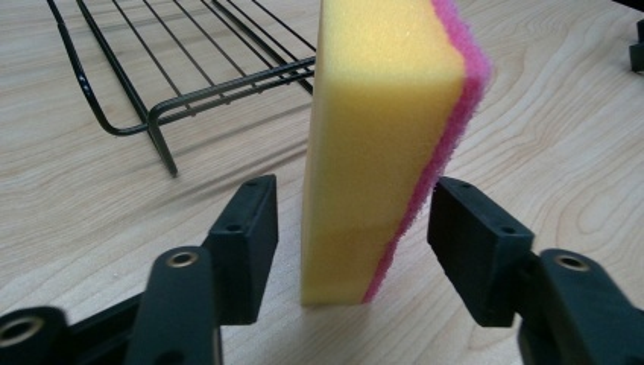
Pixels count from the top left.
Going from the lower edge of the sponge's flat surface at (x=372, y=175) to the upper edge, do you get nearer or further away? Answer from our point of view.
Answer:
Nearer
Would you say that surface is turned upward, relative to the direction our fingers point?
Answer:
No
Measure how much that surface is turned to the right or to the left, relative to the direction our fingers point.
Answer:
Left by 3 degrees
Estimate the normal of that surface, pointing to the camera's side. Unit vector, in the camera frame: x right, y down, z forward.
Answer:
[-0.05, 0.74, -0.68]
